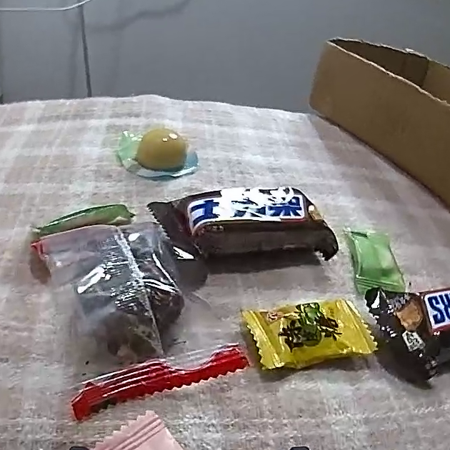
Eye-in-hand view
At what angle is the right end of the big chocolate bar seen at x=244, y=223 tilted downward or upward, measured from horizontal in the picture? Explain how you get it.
Ends: right x=339, y=222; left x=148, y=228
Result: Up by 2°
